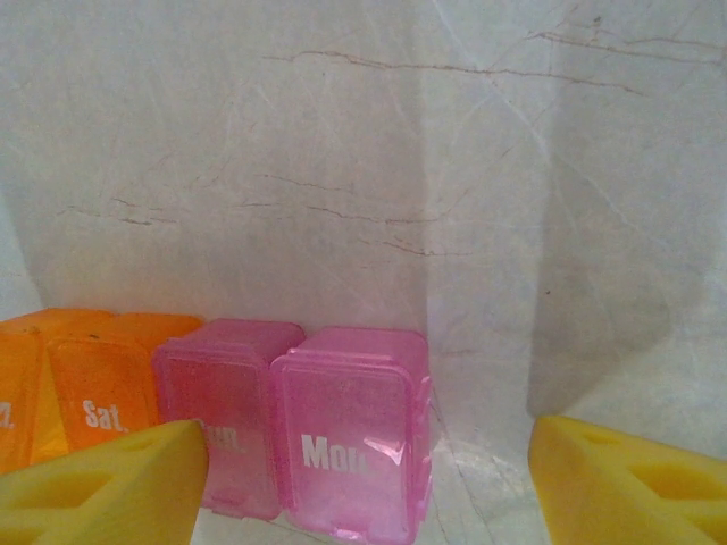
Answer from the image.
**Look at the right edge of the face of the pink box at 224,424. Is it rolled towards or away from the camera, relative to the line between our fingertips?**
towards the camera

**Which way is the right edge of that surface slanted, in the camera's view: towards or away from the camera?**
towards the camera

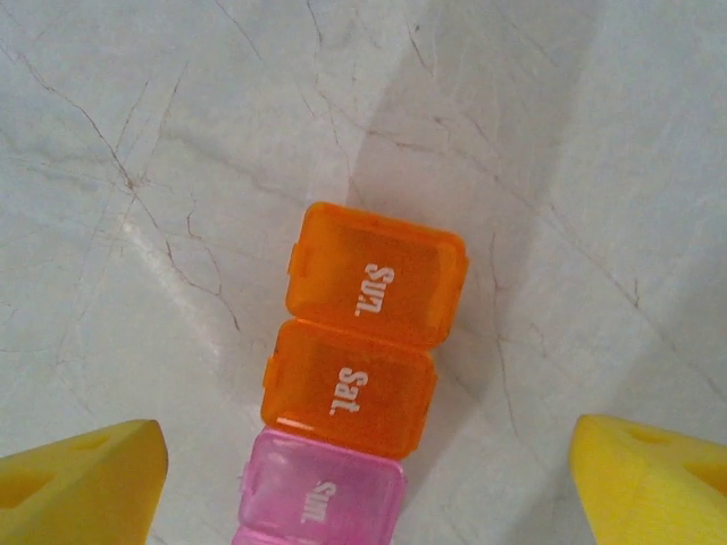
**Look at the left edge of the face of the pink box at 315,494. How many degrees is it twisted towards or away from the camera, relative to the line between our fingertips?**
away from the camera by 1 degree

